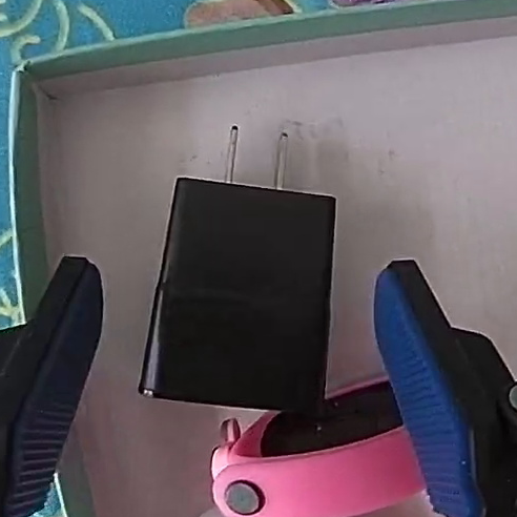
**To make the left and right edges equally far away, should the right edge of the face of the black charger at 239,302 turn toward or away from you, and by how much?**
Turn it 6 degrees toward me

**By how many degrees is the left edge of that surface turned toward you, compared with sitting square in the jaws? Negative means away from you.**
4

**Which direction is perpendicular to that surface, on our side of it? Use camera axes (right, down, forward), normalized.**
x=0.13, y=-0.04, z=-0.99

